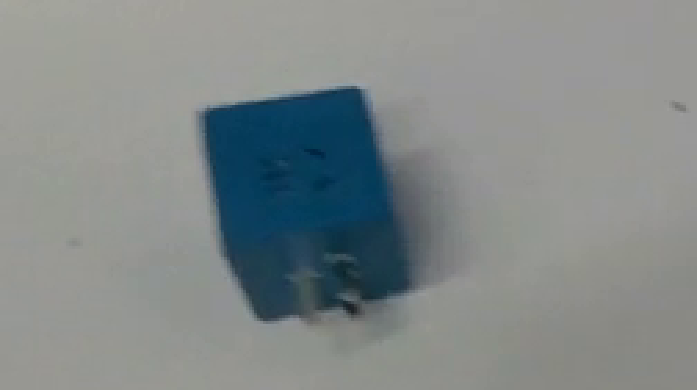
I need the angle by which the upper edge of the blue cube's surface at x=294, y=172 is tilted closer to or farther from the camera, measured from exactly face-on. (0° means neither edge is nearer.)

farther by 32°

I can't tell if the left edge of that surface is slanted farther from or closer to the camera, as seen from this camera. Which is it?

farther

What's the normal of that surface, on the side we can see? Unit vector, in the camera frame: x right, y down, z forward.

[-0.13, -0.51, -0.85]

